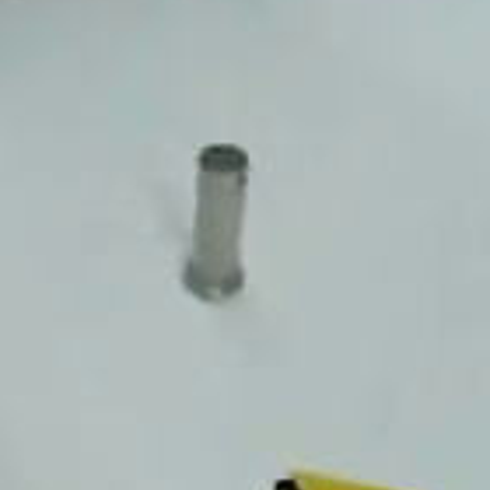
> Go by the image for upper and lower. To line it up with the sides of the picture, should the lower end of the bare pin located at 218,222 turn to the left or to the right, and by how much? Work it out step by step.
Ends: lower 210,299; upper 224,144
Result: Turn it 5° right
